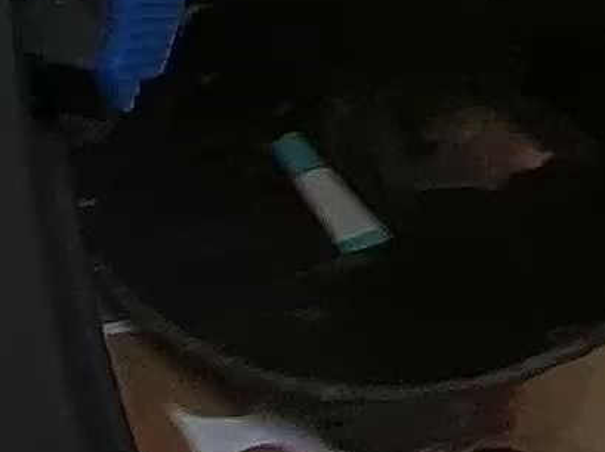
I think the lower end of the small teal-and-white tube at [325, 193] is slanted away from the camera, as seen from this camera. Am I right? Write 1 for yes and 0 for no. 0
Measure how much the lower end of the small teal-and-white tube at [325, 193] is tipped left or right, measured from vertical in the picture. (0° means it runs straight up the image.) 37 degrees right.
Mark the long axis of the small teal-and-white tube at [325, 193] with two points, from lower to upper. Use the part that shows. [371, 251] and [282, 134]
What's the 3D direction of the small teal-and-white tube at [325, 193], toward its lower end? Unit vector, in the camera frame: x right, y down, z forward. x=0.48, y=0.76, z=-0.44
